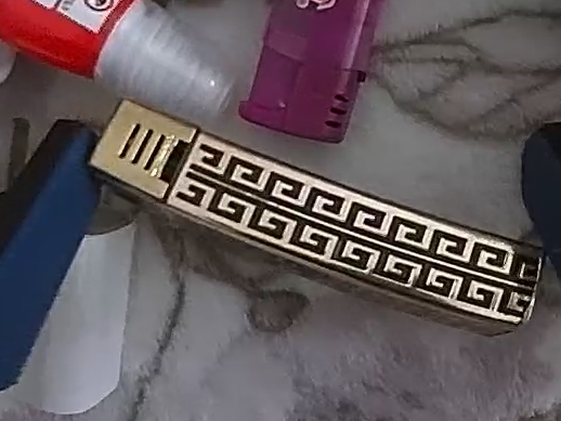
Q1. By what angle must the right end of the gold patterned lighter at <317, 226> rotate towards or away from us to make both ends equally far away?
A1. Turn it 5 degrees towards us

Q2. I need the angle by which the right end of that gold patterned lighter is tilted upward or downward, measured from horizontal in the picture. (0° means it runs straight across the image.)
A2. 21 degrees downward

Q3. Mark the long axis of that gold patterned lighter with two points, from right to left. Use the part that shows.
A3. <537, 300> and <103, 131>

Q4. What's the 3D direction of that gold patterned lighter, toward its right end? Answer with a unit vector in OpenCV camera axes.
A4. (0.92, 0.39, 0.03)

